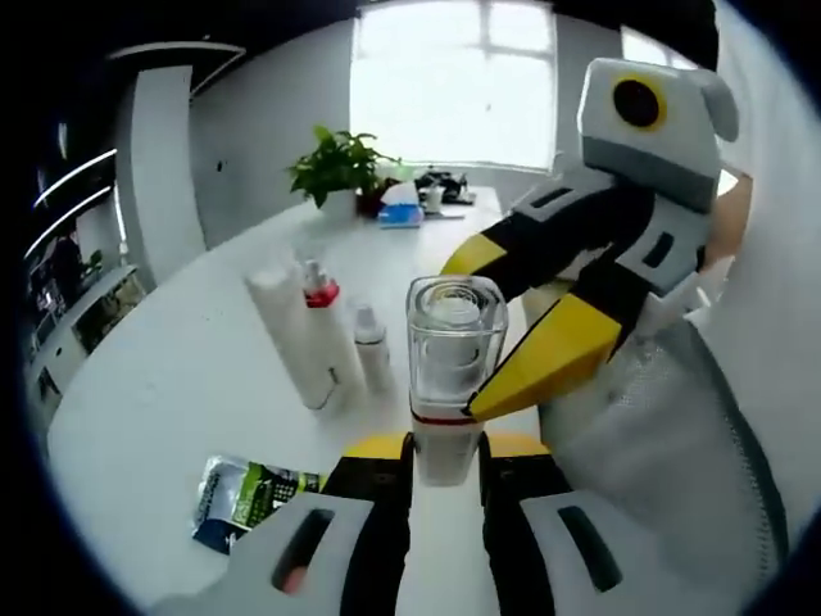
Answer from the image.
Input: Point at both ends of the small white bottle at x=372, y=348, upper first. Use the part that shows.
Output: x=364, y=304 and x=382, y=391
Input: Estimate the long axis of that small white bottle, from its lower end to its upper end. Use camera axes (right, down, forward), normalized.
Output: (-0.08, -0.87, -0.49)
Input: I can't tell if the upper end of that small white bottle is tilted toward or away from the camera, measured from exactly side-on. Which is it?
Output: toward
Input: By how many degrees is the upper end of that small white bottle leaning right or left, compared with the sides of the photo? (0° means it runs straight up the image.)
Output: 12 degrees left
